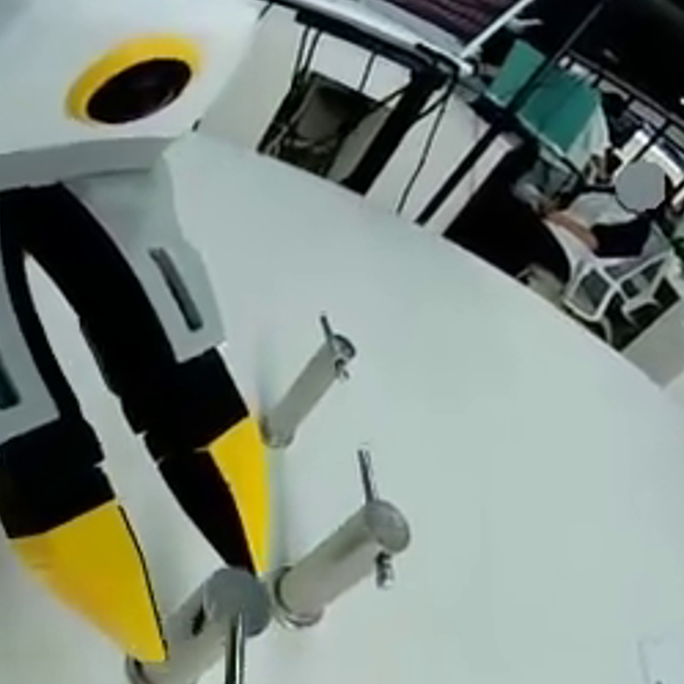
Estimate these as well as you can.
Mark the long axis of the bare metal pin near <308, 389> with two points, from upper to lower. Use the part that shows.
<350, 336> and <266, 441>
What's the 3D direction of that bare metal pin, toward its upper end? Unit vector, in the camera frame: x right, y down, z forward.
(0.54, -0.67, -0.51)
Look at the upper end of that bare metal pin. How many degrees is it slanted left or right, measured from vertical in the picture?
39 degrees right
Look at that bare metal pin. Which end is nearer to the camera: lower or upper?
the upper end
